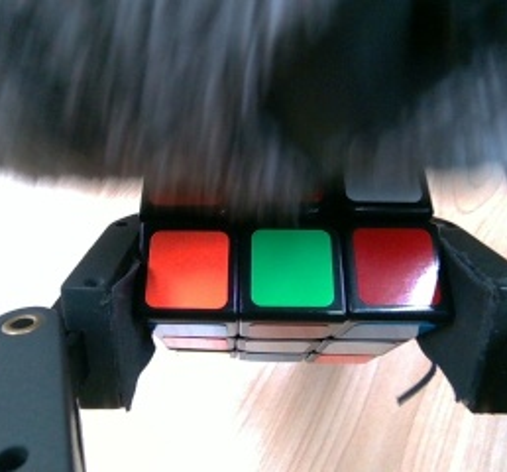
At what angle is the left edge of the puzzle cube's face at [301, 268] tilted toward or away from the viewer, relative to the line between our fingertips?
2 degrees away from the viewer
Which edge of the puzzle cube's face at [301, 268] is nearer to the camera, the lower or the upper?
the lower edge
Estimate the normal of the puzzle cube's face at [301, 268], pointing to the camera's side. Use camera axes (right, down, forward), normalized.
x=0.01, y=-0.33, z=-0.94
